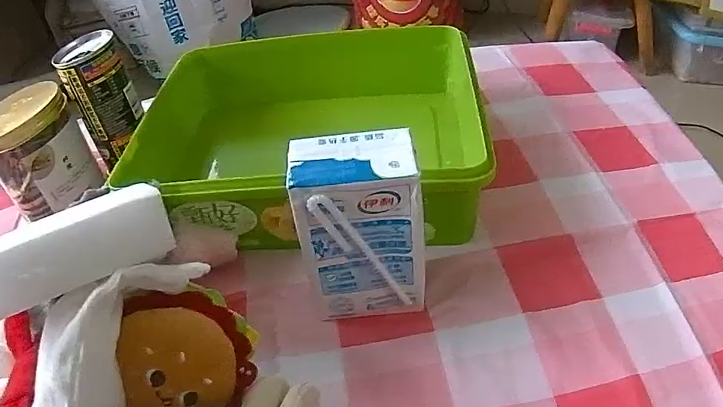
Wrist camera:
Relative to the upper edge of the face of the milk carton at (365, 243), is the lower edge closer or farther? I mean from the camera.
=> farther
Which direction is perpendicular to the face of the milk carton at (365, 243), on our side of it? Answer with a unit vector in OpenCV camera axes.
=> [0.08, 0.62, -0.78]
